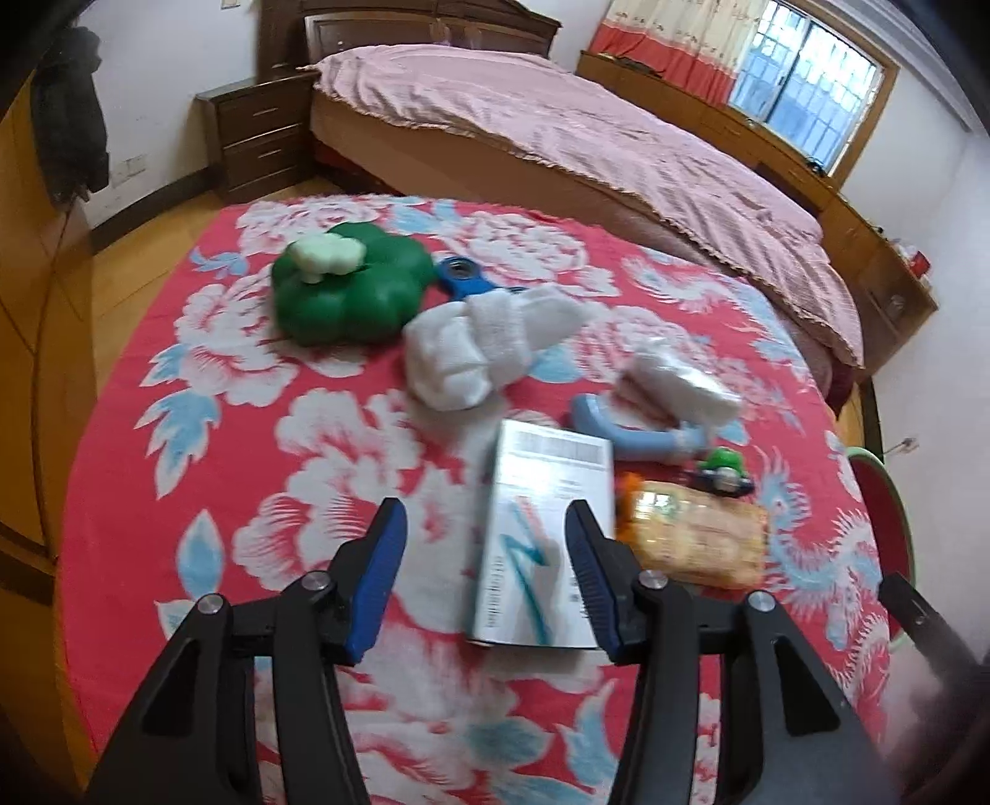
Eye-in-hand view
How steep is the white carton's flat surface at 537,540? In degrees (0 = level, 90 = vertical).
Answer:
1 deg
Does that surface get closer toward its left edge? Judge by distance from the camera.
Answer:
yes
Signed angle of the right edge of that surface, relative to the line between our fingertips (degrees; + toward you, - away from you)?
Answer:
-11
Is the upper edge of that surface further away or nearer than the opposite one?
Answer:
further away
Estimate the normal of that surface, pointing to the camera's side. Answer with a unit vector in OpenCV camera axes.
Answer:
x=0.21, y=-0.56, z=-0.81
